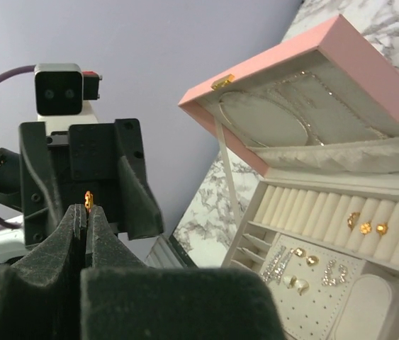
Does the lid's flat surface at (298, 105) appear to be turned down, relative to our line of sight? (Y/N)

Y

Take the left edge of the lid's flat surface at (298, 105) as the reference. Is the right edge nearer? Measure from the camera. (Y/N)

Y

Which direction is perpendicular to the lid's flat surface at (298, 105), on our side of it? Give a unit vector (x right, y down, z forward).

x=-0.54, y=0.81, z=-0.24

